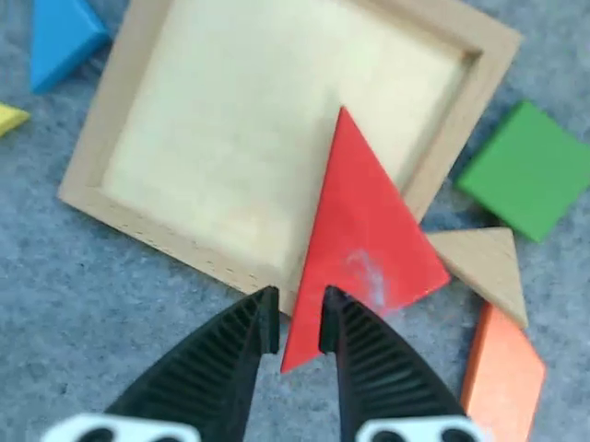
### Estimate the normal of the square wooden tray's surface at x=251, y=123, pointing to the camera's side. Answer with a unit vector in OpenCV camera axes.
[-0.07, 0.15, -0.99]

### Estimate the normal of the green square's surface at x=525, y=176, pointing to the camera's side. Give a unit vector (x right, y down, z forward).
[-0.10, 0.17, -0.98]

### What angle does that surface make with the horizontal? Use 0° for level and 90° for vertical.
1°

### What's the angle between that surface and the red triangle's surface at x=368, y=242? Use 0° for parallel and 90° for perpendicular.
4°

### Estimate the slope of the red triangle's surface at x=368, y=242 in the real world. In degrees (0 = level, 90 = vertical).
3°

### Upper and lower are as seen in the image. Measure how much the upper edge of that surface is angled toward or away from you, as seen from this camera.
16° toward me

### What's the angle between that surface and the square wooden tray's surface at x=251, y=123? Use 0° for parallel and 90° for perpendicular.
5°

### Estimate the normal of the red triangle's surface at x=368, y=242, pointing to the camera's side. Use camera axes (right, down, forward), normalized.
[-0.10, 0.23, -0.97]

